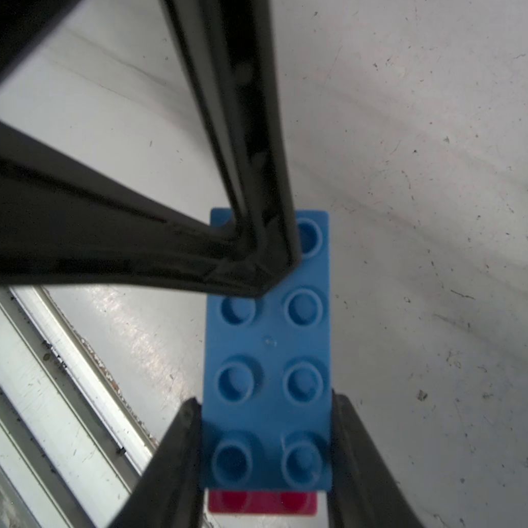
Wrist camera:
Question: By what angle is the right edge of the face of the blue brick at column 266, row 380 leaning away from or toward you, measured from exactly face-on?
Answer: 1 degree away.

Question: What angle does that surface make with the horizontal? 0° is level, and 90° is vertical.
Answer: 3 degrees.

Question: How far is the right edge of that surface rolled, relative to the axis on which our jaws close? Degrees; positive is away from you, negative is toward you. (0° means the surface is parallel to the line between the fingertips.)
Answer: 1

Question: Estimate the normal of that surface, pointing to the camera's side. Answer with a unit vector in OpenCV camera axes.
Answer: (0.02, -0.08, -1.00)

